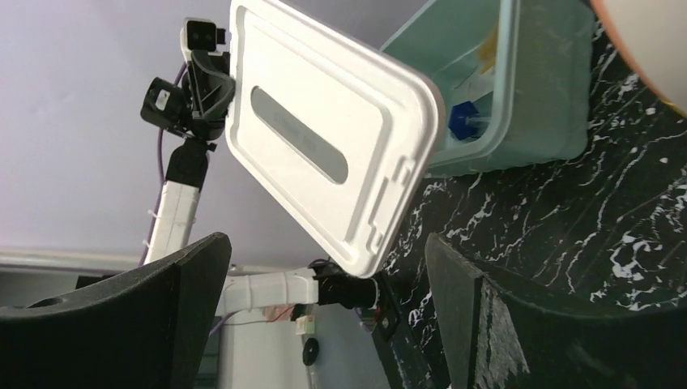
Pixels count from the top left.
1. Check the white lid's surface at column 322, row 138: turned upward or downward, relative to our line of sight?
down
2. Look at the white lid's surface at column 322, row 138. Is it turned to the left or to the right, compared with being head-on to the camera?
left
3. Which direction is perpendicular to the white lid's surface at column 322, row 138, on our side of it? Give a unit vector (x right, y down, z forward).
(-0.77, 0.26, -0.59)
